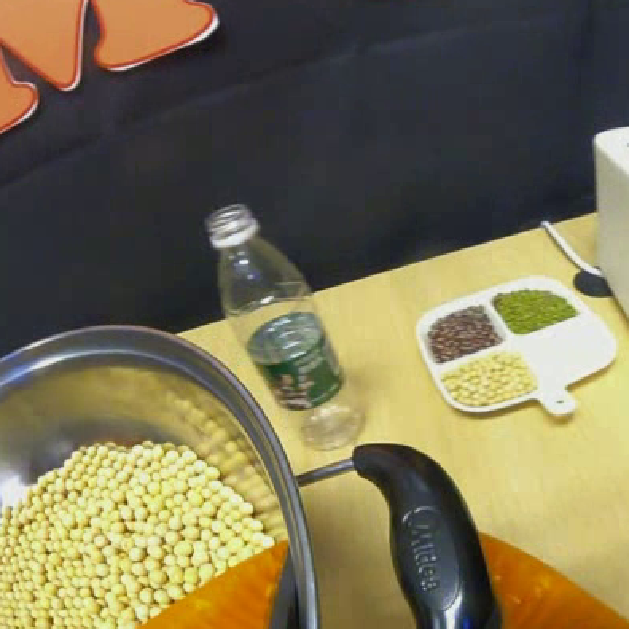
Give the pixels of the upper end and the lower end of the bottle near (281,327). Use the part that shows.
(223,208) and (344,445)
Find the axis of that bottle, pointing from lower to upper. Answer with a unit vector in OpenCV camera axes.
x=-0.35, y=-0.84, z=-0.41
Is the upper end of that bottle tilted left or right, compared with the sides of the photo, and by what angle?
27° left
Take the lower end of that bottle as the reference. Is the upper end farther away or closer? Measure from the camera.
closer
